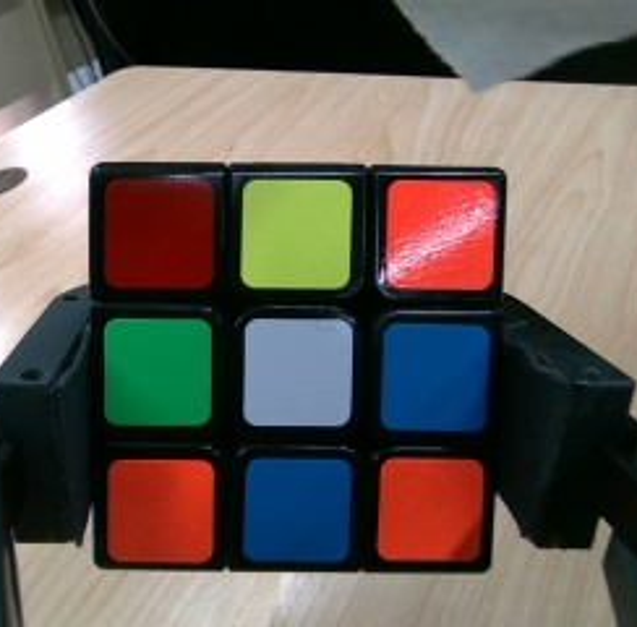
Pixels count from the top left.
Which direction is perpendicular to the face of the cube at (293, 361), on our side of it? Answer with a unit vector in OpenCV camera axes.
[0.15, 0.06, -0.99]

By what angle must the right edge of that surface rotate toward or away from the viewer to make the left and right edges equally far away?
turn it toward the viewer by 6°

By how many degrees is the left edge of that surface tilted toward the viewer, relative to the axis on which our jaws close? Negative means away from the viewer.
-1

